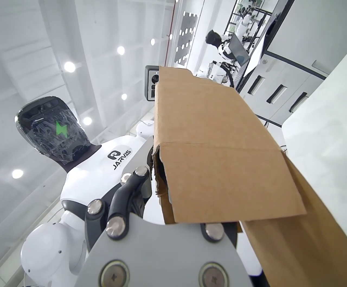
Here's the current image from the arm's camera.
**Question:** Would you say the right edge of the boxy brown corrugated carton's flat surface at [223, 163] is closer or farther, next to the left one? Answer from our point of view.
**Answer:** Farther.

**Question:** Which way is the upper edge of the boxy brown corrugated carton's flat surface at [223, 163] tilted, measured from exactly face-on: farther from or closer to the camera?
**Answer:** Farther from the camera.

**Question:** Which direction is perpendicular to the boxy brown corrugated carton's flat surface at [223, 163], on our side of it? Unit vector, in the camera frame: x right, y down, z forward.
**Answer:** x=0.09, y=-0.57, z=-0.82

